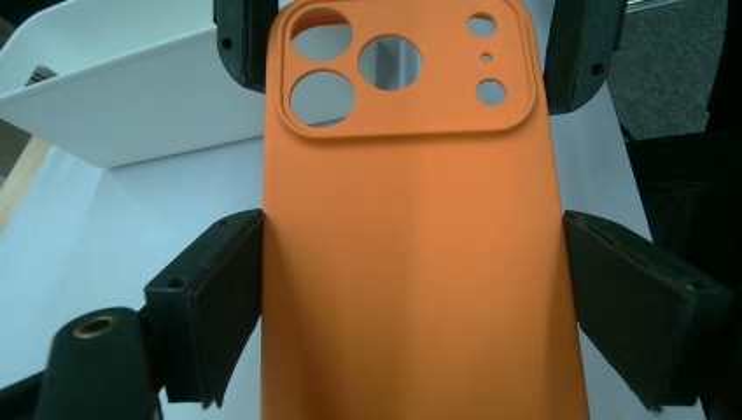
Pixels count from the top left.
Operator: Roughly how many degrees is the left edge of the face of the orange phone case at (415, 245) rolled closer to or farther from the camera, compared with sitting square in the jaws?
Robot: Farther from the camera by 1°.
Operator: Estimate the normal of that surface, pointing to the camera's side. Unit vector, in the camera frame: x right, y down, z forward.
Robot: (-0.02, -0.19, -0.98)
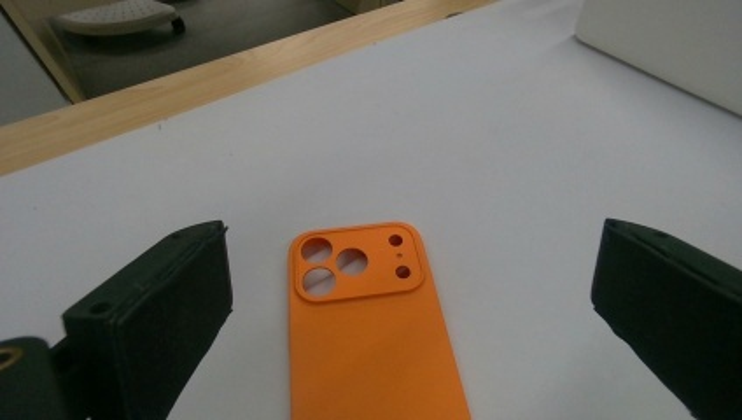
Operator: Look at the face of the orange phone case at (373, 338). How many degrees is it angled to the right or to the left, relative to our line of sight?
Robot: To the right by 2°.
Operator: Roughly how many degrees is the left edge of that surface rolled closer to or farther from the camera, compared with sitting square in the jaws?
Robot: Closer to the camera by 1°.
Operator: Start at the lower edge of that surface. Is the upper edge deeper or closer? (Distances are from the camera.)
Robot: Deeper.
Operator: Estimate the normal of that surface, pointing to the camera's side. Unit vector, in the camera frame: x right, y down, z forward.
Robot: (0.02, -0.61, -0.80)
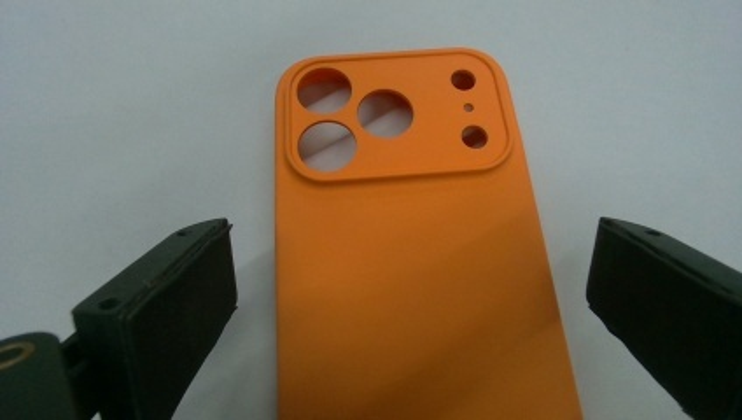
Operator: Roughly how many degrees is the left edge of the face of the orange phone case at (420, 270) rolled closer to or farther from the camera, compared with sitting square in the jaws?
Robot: Closer to the camera by 1°.
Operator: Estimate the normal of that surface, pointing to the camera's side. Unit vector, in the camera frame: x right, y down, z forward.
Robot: (0.02, -0.28, -0.96)
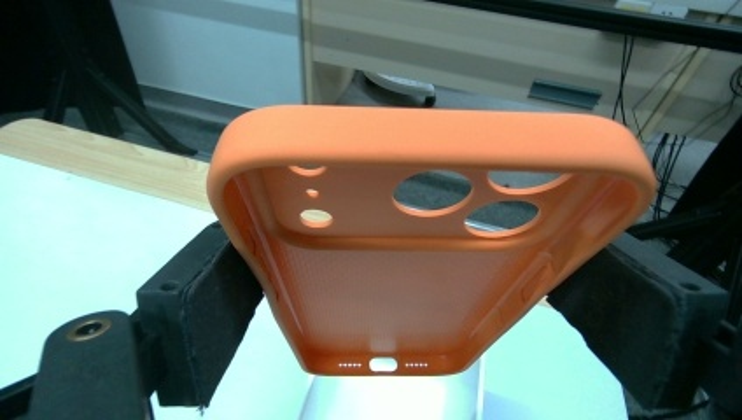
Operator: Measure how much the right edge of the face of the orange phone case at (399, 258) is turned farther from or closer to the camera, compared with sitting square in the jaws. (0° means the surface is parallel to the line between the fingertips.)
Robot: 0°.
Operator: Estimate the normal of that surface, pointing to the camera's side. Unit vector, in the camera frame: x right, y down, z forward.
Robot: (-0.01, 0.80, -0.60)
